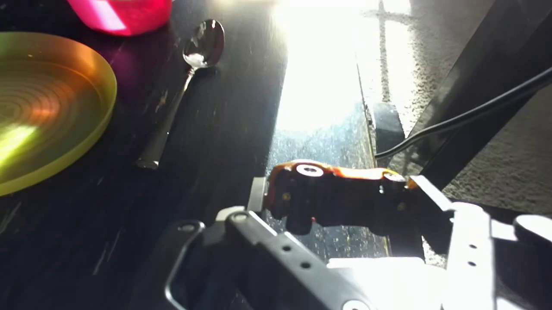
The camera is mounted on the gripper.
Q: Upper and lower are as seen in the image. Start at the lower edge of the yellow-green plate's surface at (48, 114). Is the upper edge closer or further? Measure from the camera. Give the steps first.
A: Normal (right, down, forward): x=0.16, y=-0.61, z=-0.78
Result: further
